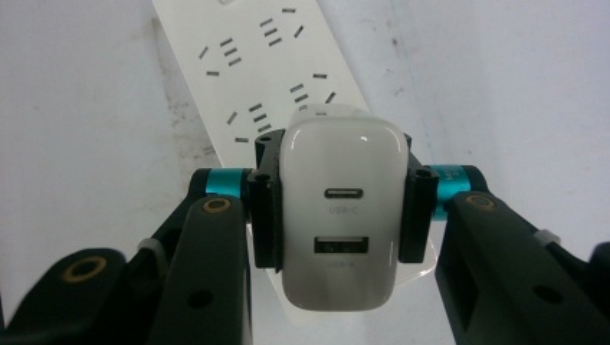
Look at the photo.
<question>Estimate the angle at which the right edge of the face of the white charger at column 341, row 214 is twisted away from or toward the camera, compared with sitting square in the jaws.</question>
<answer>Toward by 1 degree.</answer>
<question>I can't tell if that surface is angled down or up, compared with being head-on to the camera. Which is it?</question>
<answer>Down.</answer>
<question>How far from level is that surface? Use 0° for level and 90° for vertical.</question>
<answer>17 degrees.</answer>
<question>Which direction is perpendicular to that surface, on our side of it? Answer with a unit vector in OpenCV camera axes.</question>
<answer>(-0.01, 0.22, -0.97)</answer>
